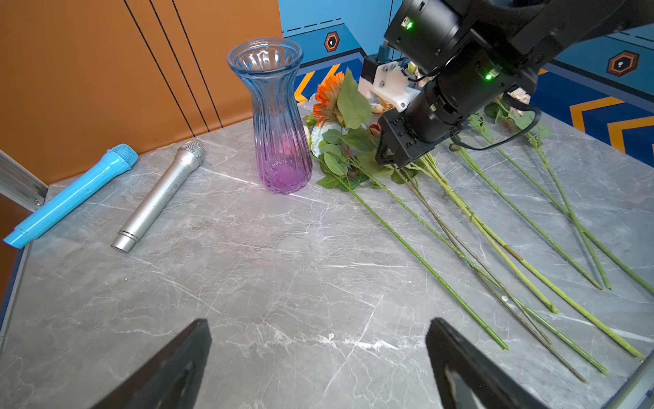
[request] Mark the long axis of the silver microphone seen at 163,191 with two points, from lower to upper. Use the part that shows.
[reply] 119,249 and 200,141
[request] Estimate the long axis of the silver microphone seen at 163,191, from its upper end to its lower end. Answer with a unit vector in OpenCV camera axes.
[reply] [-0.24, 0.81, -0.53]
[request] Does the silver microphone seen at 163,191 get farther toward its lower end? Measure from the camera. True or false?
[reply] false
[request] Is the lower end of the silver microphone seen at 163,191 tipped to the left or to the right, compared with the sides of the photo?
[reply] to the left
